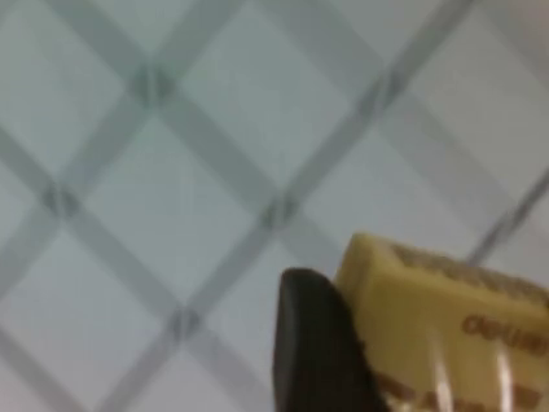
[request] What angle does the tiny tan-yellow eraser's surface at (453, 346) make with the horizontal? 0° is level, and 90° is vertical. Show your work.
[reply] Normal (right, down, forward): [0.26, 0.16, -0.95]
Up: [0.15, 0.22, -0.96]
Result: 8°
